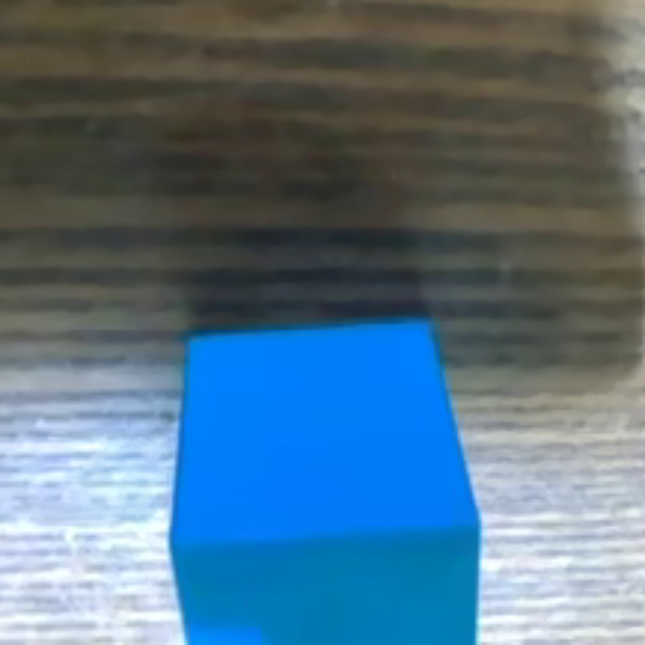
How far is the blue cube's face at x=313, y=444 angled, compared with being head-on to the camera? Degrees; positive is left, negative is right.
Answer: 3
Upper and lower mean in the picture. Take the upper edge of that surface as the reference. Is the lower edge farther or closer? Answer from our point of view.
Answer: Closer.
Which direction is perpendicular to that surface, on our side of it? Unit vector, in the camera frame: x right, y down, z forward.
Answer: (-0.04, -0.76, -0.65)
